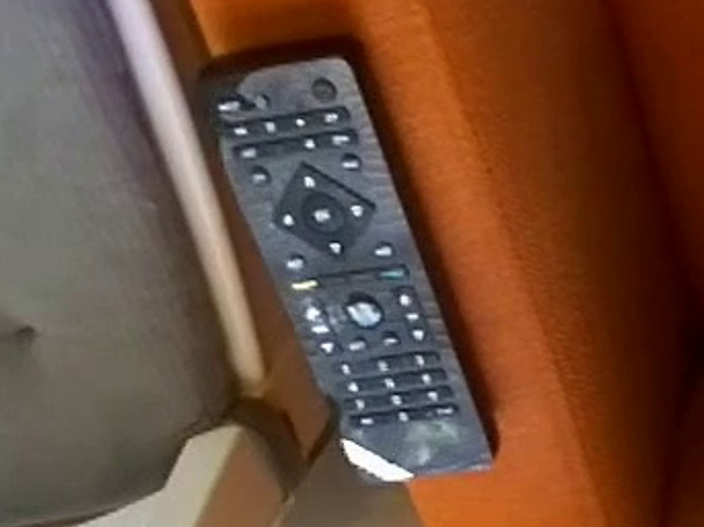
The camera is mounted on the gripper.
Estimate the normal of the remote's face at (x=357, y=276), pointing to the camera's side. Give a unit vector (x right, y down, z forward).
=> x=-0.28, y=0.49, z=-0.82
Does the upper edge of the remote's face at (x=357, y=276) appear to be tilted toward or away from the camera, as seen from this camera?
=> Toward.
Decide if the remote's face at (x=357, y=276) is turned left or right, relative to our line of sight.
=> Left.
